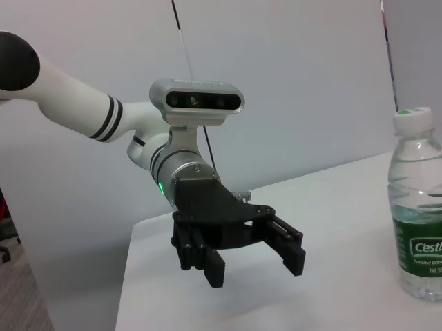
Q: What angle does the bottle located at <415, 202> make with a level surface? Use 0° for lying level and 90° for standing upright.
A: 80°.
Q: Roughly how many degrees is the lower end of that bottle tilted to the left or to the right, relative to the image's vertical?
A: 1° right.
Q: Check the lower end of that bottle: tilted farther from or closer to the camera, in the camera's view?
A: Farther.
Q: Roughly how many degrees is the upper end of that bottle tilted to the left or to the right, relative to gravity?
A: 6° right.
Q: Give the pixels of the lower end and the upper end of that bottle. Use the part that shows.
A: <417, 299> and <414, 108>
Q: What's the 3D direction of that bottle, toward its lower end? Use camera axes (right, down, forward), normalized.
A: x=0.08, y=0.99, z=0.14
